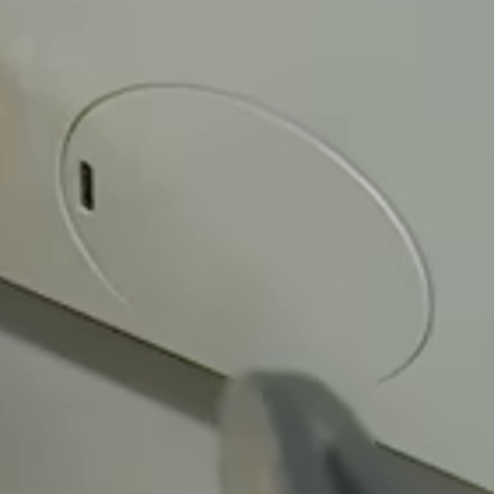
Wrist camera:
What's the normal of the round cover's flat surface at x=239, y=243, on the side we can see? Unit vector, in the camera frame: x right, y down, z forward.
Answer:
[-0.44, 0.62, -0.65]
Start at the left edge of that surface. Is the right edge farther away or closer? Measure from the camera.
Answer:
closer
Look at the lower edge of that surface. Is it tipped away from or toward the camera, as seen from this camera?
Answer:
away
